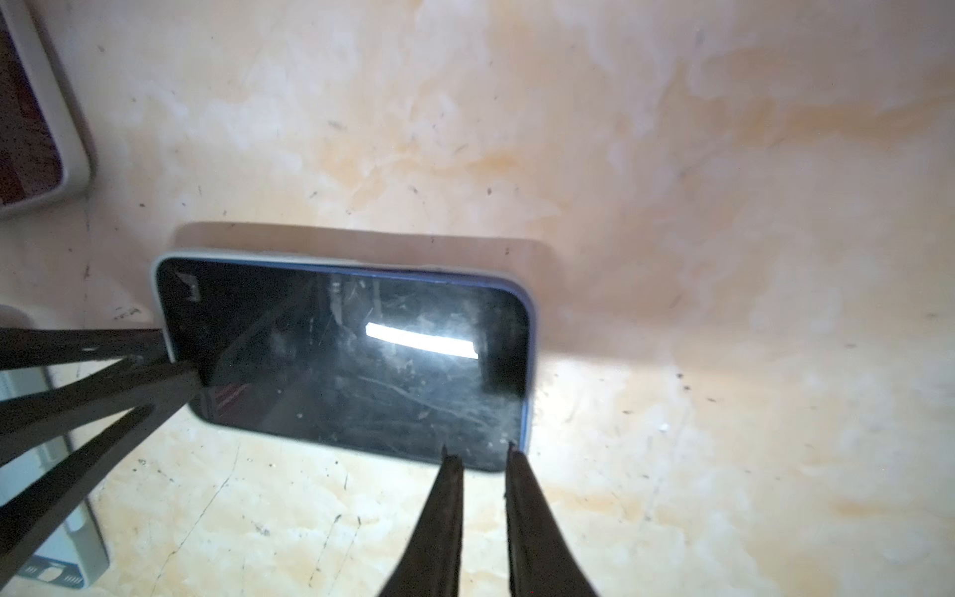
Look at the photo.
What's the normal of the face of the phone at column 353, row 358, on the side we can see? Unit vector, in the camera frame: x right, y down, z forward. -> [-0.17, 0.30, -0.94]
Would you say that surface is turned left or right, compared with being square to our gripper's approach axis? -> left
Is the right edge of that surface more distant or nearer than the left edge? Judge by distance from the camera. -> nearer
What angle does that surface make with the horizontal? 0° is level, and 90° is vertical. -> 2 degrees
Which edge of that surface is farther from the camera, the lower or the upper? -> the lower edge
